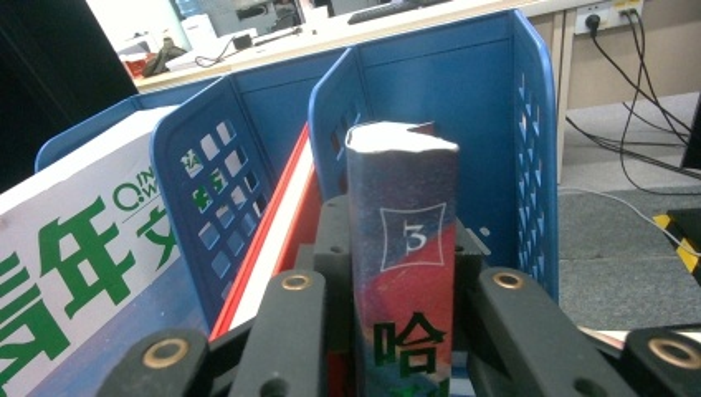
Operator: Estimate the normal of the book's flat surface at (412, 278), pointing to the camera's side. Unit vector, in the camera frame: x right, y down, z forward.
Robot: [0.04, 0.24, -0.97]
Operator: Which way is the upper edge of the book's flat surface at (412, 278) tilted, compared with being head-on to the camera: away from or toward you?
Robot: toward
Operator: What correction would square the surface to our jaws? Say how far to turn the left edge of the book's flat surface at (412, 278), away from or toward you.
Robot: turn it away from me by 2 degrees
